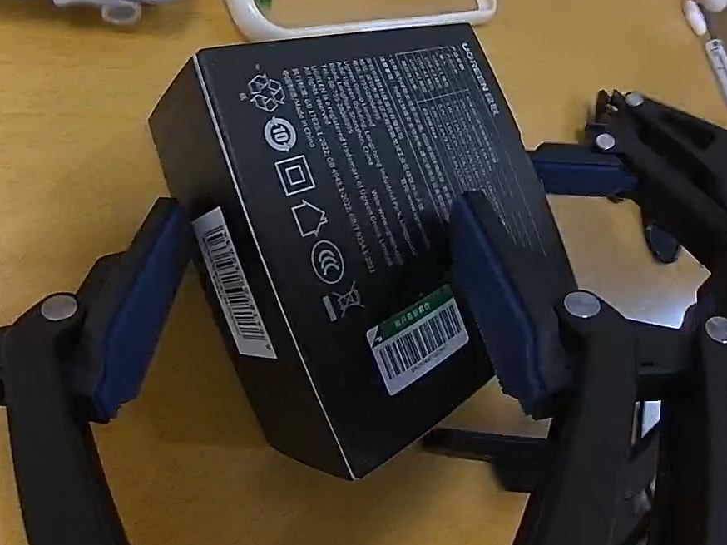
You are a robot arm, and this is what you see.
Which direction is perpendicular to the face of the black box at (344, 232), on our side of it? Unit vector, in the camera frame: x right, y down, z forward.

x=0.58, y=-0.06, z=-0.81

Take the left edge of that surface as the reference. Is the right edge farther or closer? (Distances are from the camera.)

Farther.

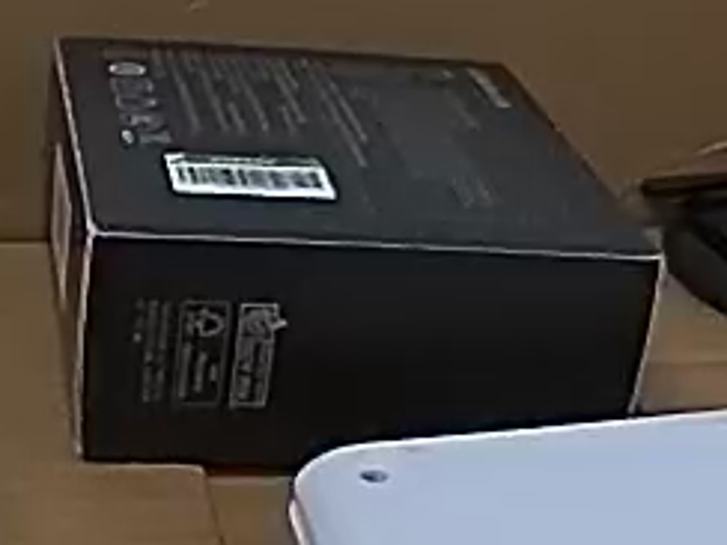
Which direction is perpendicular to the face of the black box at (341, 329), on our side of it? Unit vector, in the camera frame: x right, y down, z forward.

x=0.21, y=0.41, z=-0.89

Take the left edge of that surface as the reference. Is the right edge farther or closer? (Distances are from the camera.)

Farther.

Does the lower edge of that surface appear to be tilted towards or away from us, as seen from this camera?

Away.

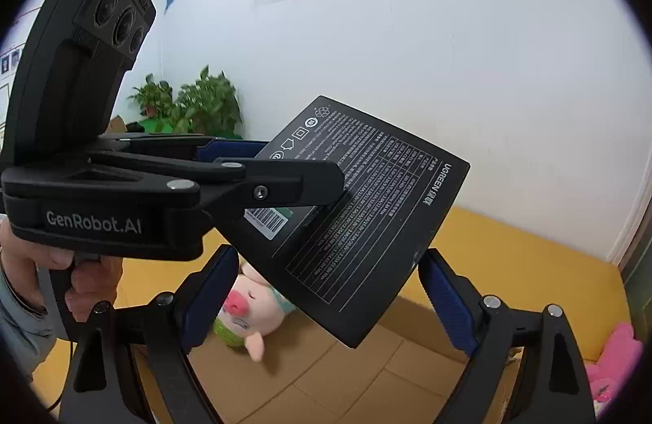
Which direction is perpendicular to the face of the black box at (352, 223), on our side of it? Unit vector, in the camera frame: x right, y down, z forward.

x=-0.16, y=-0.35, z=-0.92

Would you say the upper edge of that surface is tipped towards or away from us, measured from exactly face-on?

Away.

